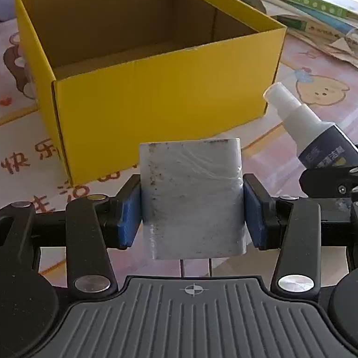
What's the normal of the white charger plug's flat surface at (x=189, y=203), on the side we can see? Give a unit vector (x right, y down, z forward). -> (-0.10, 0.07, -0.99)
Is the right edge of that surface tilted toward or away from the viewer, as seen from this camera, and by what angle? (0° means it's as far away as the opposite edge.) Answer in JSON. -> {"direction": "toward", "degrees": 4}
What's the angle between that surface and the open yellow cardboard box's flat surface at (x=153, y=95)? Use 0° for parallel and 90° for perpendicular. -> 60°
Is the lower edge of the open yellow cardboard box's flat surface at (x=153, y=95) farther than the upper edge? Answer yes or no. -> yes
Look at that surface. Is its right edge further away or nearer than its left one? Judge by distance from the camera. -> further away
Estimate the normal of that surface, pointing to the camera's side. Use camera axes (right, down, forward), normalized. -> (0.52, 0.69, -0.51)
